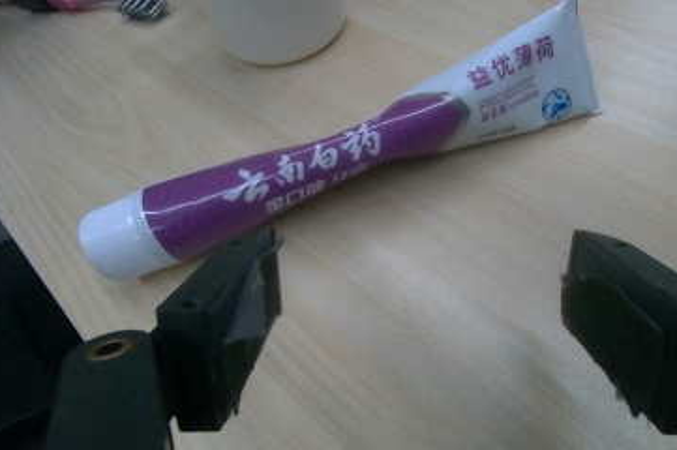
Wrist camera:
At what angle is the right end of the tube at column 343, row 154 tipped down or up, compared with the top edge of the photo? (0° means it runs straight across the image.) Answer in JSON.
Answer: {"direction": "up", "degrees": 22}
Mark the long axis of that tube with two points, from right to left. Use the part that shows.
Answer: column 591, row 55 and column 88, row 258
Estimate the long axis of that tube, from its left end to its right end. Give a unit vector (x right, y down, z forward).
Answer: (0.92, -0.39, 0.00)
